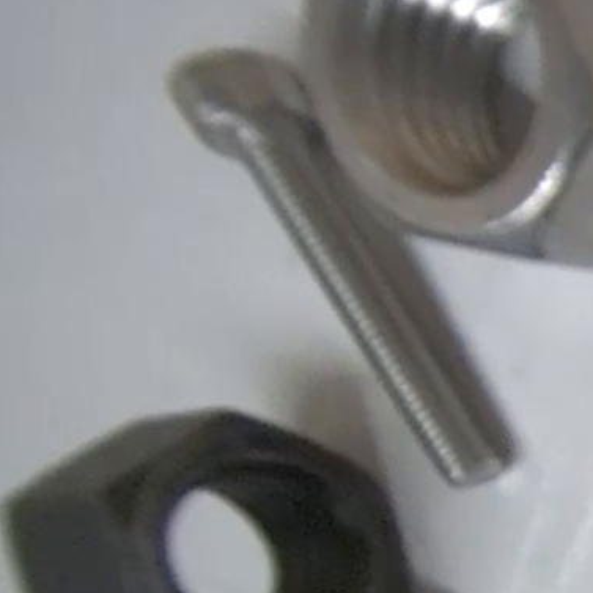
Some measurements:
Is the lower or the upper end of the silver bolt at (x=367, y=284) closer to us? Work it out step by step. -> Ends: upper (x=215, y=49); lower (x=493, y=478)
Axis, lower to upper (right, down, forward): (-0.39, -0.84, 0.39)
Result: the lower end
